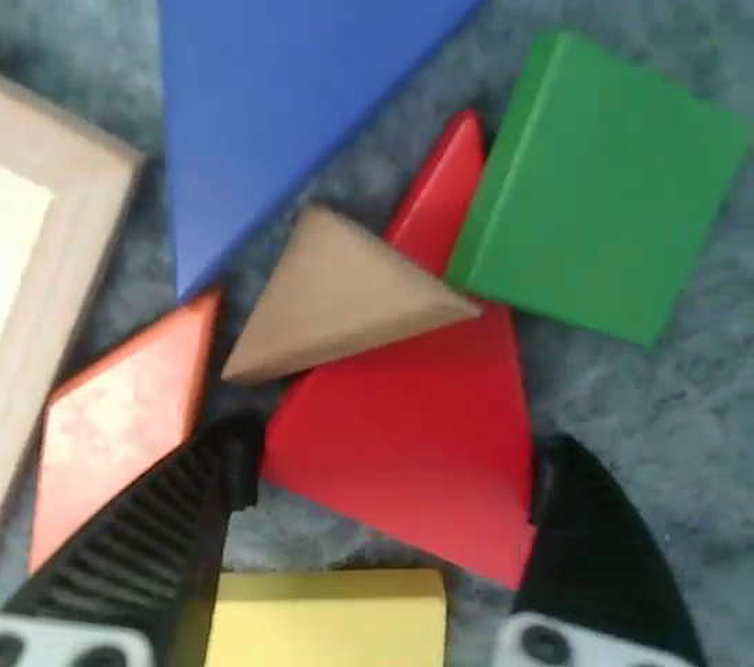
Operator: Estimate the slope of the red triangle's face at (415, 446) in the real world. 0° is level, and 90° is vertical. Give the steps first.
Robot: Normal (right, down, forward): (0.12, 0.35, -0.93)
Up: (0.10, 0.36, -0.93)
Result: 1°
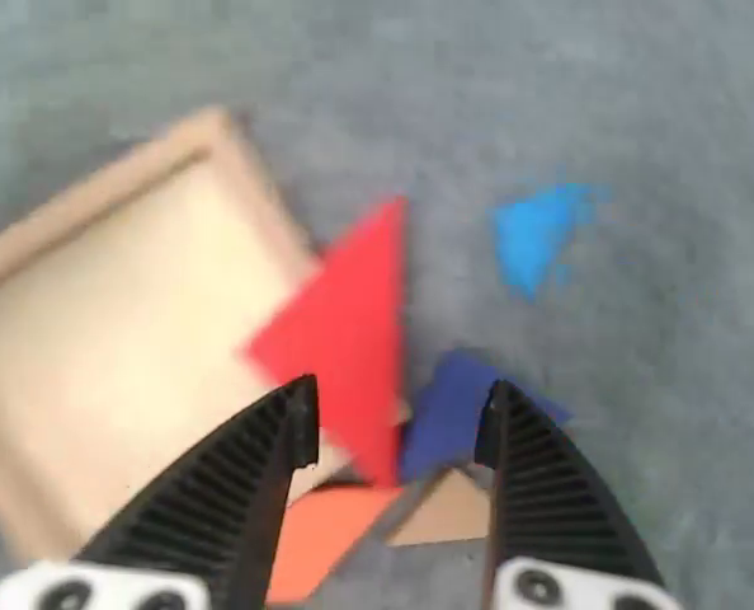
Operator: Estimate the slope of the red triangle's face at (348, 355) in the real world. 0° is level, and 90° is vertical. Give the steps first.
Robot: Normal (right, down, forward): (0.16, -0.01, -0.99)
Up: (0.18, 0.02, -0.98)
Result: 2°
